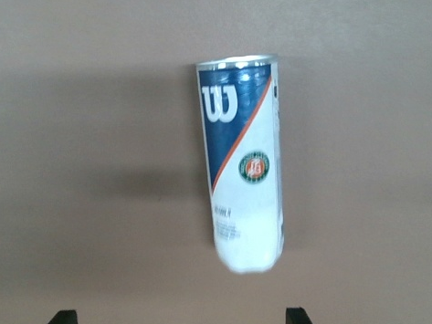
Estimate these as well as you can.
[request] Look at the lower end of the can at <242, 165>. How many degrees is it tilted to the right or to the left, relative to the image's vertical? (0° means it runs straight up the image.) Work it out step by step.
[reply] Ends: lower <251, 272>; upper <232, 57>
Result: to the right by 5 degrees
